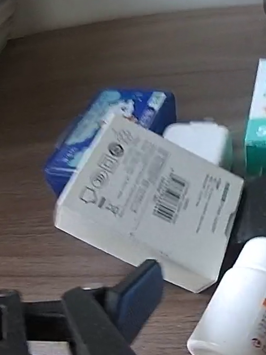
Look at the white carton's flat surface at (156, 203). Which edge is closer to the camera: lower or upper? lower
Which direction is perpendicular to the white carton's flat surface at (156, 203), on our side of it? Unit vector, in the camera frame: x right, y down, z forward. [0.22, -0.47, -0.85]
